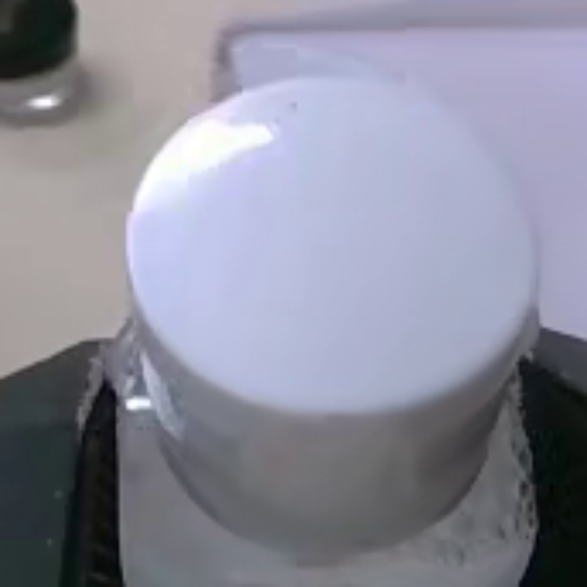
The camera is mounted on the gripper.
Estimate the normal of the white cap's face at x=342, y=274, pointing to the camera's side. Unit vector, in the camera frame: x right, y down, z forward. x=0.04, y=-0.53, z=-0.84
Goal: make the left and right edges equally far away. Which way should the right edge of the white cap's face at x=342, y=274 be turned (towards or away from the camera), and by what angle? Turn it 5 deg towards the camera
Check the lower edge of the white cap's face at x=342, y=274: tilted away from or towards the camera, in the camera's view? Towards the camera
